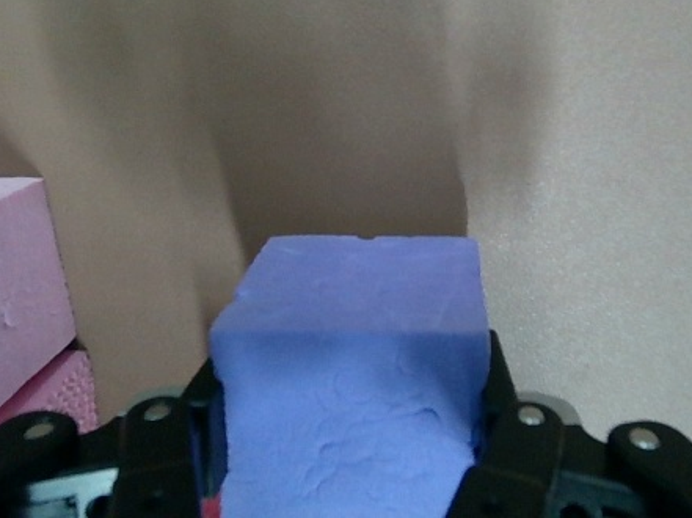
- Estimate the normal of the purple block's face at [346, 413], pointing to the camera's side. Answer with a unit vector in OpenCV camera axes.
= x=-0.11, y=0.30, z=-0.95
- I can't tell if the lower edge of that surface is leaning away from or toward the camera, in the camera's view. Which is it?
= away
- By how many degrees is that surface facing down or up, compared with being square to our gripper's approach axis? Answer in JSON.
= {"direction": "down", "degrees": 2}
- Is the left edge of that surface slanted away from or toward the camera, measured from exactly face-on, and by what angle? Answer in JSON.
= {"direction": "away", "degrees": 7}
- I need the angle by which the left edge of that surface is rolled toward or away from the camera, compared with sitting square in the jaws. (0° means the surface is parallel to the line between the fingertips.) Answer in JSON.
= {"direction": "away", "degrees": 1}
